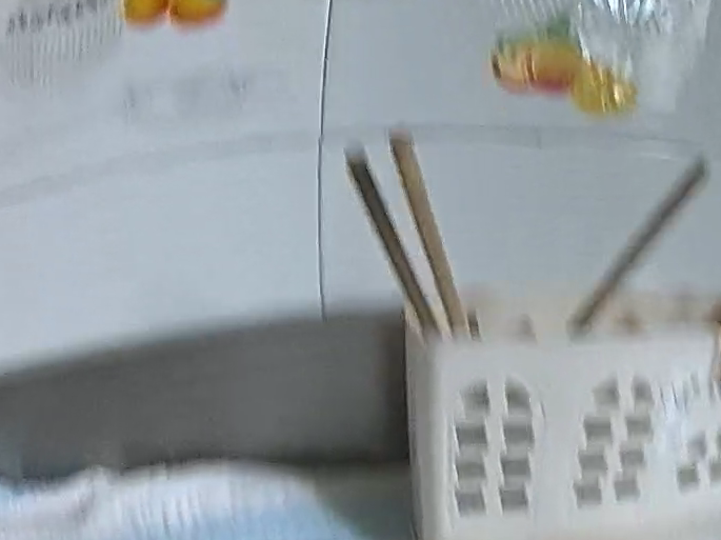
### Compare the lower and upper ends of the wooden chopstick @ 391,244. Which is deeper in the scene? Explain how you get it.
Ends: lower 433,337; upper 351,151
Axis, upper to lower (right, down, forward): x=0.39, y=0.75, z=0.53
Result: lower

